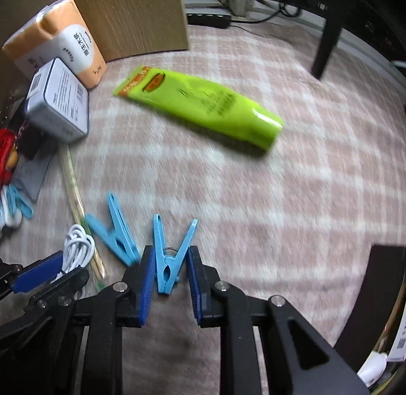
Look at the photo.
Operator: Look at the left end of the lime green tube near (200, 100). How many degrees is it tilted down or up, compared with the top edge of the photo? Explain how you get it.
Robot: Ends: left (117, 77); right (277, 137)
Result: 20 degrees up
